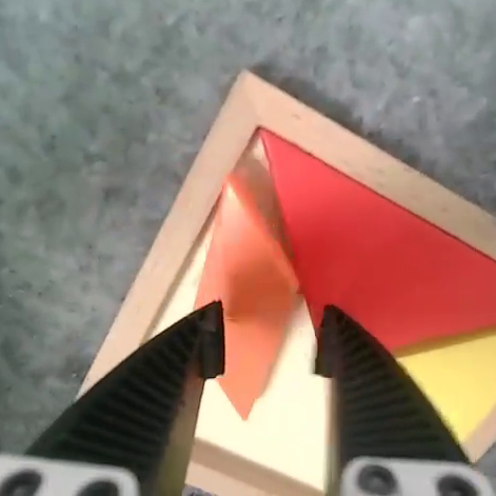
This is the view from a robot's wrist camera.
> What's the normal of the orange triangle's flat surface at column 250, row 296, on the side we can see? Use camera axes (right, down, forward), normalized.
[-0.15, 0.40, -0.90]
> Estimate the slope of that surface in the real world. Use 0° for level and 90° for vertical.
7°.
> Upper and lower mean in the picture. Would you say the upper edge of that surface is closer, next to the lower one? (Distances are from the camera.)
Yep.
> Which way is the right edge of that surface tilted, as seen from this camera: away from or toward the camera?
Toward.
